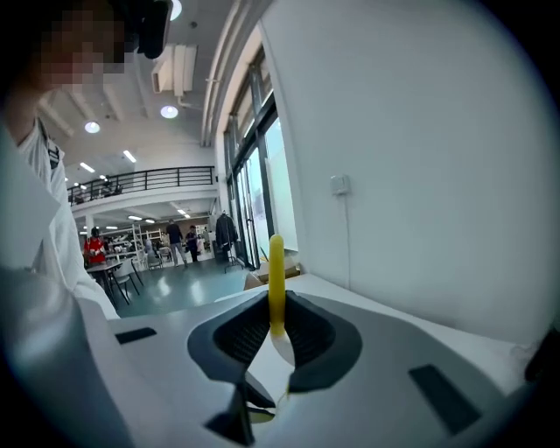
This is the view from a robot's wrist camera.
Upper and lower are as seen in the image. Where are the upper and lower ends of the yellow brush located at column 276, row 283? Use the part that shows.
column 276, row 234 and column 277, row 336

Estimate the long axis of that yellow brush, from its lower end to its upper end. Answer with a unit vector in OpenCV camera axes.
[-0.01, -0.98, 0.20]

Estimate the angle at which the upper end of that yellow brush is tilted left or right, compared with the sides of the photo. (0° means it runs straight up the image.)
Left by 1°.

